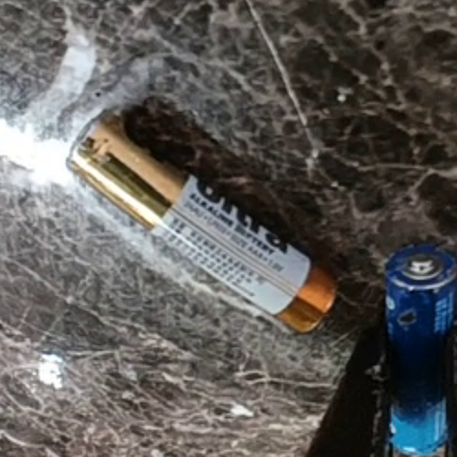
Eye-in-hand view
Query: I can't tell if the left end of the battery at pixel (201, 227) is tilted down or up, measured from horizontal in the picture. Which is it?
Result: Up.
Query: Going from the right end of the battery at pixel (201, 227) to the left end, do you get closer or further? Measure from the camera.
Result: Closer.
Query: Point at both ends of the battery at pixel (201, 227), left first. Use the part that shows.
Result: (79, 136) and (330, 309)
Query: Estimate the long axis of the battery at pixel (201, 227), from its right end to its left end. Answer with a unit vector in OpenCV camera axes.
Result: (-0.82, -0.55, -0.18)
